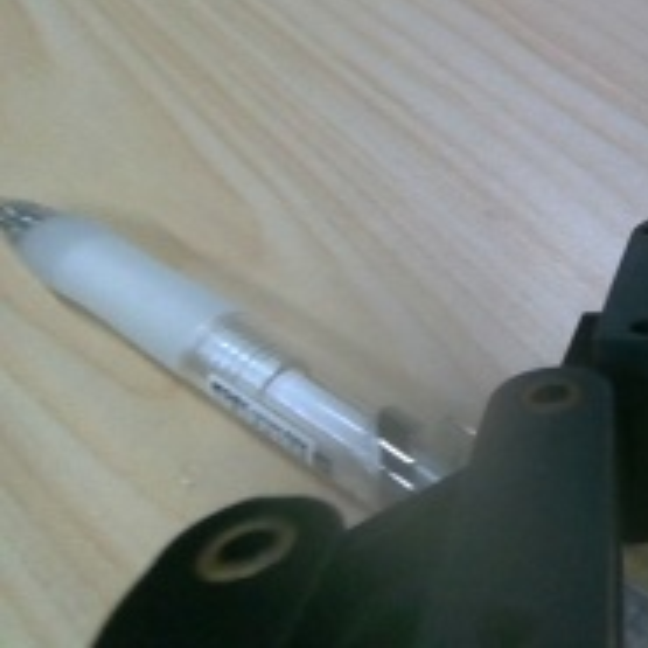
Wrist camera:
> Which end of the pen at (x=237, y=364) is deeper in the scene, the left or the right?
left
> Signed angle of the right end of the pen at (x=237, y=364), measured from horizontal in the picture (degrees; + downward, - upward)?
34
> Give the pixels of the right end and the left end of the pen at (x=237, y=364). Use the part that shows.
(x=428, y=495) and (x=1, y=203)
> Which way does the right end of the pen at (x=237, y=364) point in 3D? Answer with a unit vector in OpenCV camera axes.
[0.62, 0.45, -0.64]
